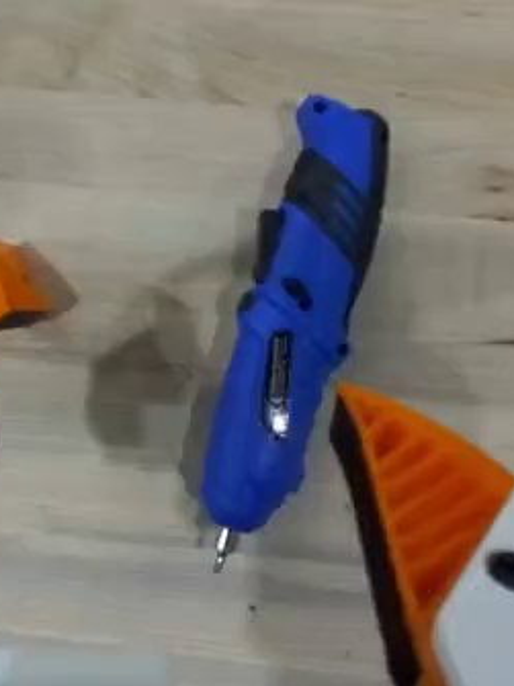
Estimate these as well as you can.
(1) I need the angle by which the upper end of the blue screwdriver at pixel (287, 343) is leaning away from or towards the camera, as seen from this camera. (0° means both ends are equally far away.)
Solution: 2 degrees away from the camera.
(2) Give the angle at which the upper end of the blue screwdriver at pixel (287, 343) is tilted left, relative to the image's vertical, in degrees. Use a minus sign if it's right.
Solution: -17
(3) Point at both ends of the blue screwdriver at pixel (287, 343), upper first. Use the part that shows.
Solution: (358, 103) and (219, 571)
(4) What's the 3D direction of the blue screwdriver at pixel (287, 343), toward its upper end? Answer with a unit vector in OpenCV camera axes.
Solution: (0.28, -0.96, 0.02)
